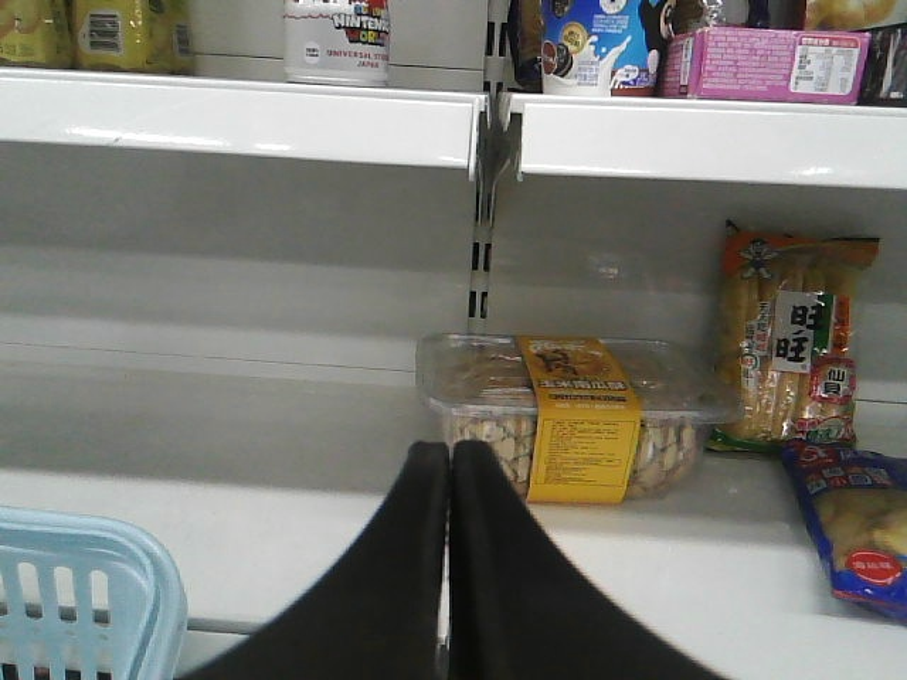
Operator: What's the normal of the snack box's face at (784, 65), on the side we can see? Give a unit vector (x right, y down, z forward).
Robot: x=-0.06, y=0.33, z=-0.94
